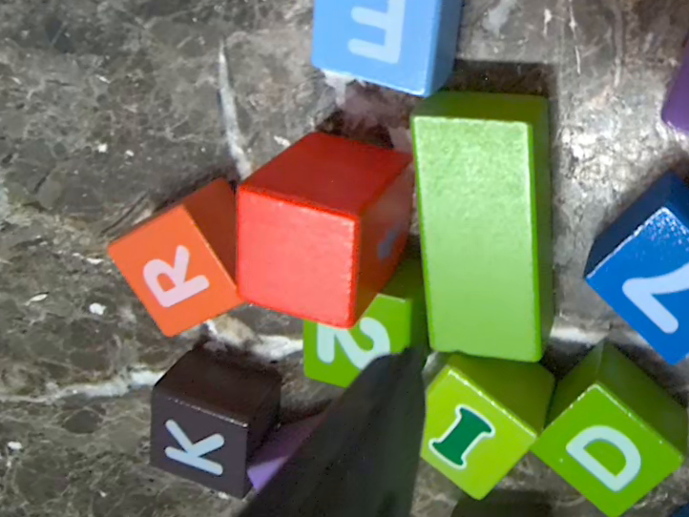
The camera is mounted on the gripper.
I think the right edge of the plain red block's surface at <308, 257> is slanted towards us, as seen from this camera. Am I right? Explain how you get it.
Normal (right, down, forward): (-0.48, 0.50, -0.72)
Result: yep
